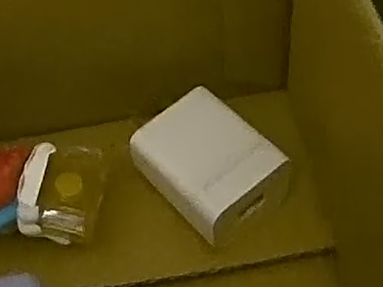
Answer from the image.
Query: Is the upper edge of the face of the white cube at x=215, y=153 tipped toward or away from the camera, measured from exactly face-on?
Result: away from the camera
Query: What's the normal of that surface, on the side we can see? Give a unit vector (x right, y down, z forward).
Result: [-0.08, -0.58, -0.81]
